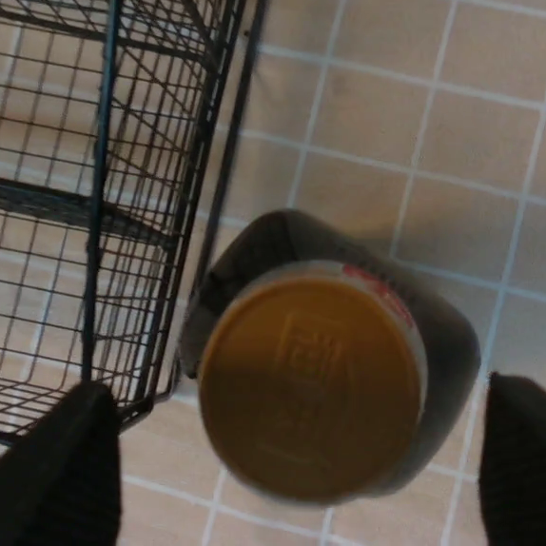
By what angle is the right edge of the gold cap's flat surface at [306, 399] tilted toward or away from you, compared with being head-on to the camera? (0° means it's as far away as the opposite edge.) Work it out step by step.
Normal (right, down, forward): x=-0.15, y=-0.05, z=-0.99
Result: 7° toward.
